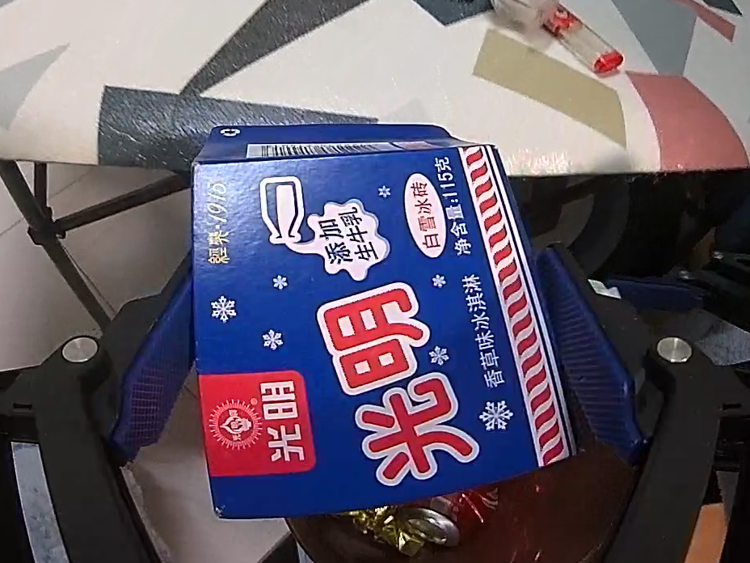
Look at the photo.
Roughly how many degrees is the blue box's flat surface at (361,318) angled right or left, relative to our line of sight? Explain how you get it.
Normal (right, down, forward): [0.14, -0.30, -0.94]
Result: right by 7 degrees
